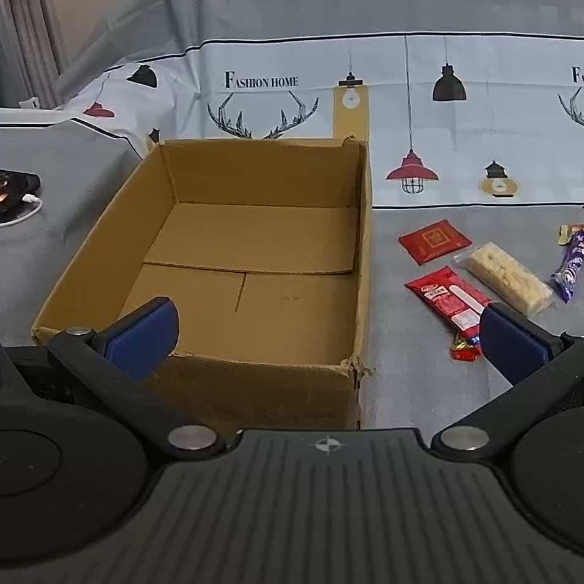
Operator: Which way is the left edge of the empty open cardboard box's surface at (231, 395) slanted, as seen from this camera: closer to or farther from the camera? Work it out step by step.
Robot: Normal (right, down, forward): x=-0.13, y=0.67, z=-0.73
Result: farther
